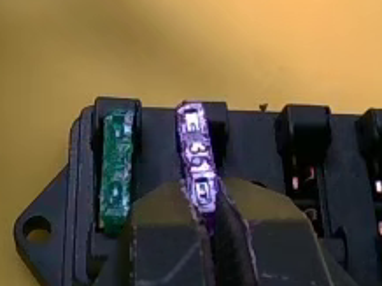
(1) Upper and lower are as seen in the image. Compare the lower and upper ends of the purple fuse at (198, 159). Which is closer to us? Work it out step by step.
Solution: Ends: lower (207, 215); upper (188, 103)
Axis, upper to lower (right, down, forward): x=0.11, y=0.69, z=-0.72
Result: lower
